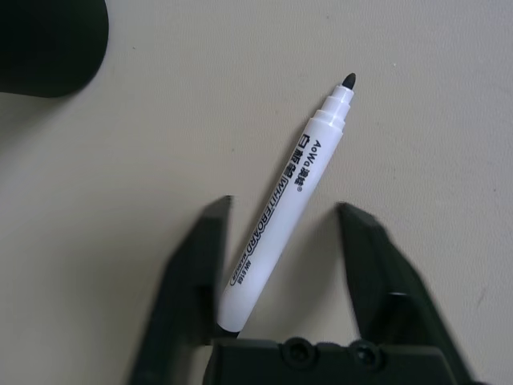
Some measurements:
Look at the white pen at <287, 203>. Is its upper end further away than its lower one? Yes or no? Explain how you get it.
Ends: upper <353, 74>; lower <223, 329>
Axis, lower to upper (right, down, forward): x=0.43, y=-0.89, z=-0.15
Result: no
